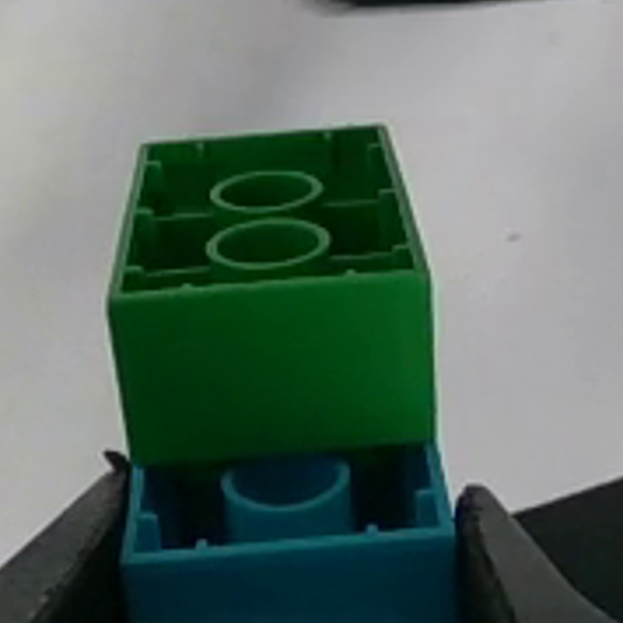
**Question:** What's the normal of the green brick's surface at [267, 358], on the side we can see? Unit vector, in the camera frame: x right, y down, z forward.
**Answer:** [0.03, 0.39, -0.92]

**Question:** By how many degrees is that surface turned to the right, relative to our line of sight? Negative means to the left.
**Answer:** 0

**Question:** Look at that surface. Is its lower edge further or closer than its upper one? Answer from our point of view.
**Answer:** Further

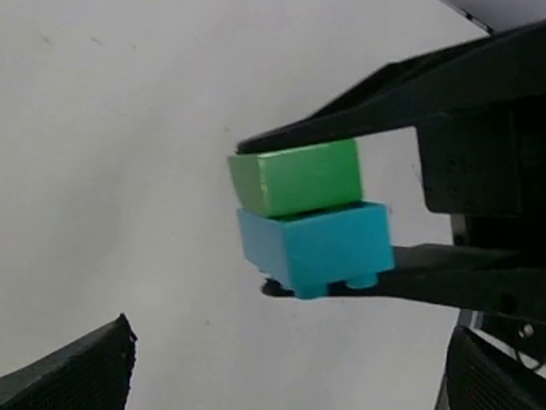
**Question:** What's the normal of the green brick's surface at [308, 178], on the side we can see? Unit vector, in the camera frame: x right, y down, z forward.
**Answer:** [0.19, -0.15, -0.97]

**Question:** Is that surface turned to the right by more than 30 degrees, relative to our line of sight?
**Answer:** Nope

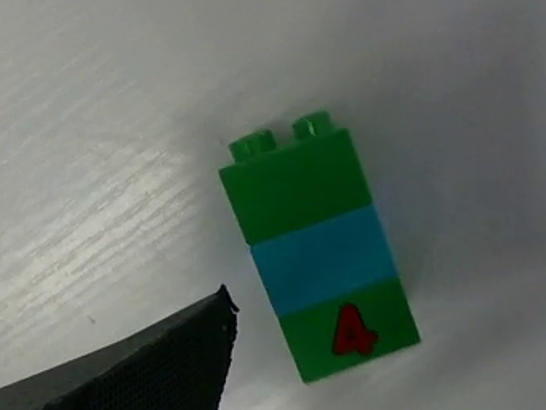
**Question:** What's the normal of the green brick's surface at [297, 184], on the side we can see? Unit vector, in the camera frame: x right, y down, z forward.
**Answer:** [-0.06, 0.17, -0.98]

